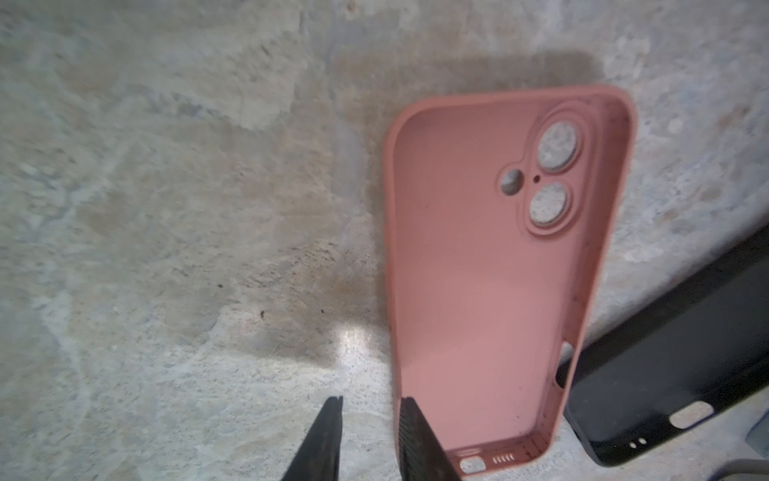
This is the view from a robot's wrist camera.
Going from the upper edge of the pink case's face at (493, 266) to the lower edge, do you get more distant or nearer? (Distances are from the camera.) more distant
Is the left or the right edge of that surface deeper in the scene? the right edge
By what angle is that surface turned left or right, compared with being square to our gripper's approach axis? right by 7 degrees
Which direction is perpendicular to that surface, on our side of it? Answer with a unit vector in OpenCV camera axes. [0.17, 0.31, -0.93]
